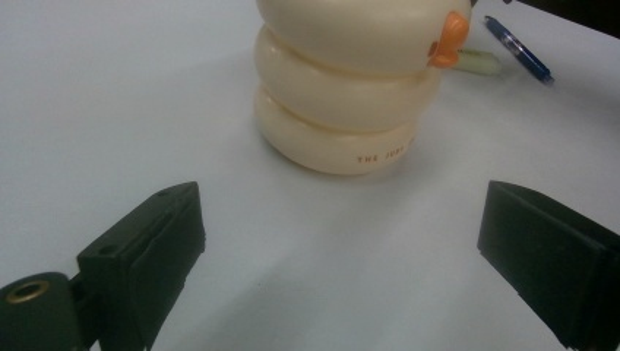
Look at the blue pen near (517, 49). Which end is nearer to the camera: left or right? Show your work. Ends: right (551, 82); left (485, 17)
Axis, left to right (right, down, forward): (0.08, 0.76, -0.65)
Result: right
